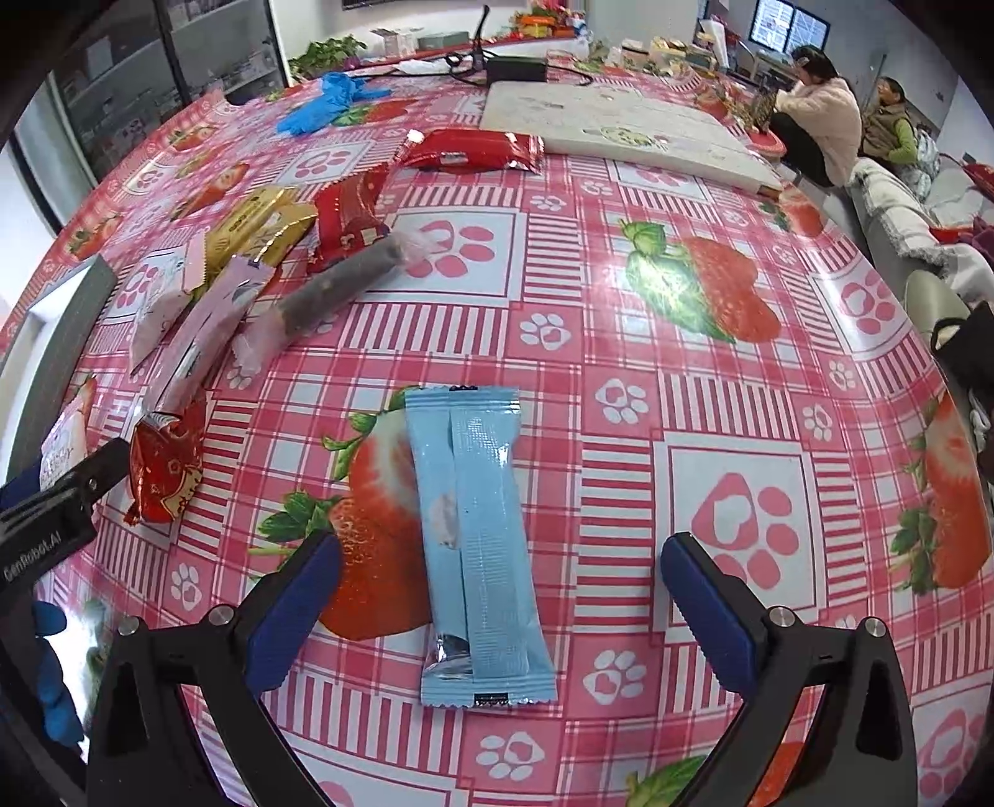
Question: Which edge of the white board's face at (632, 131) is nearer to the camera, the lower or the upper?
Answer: lower

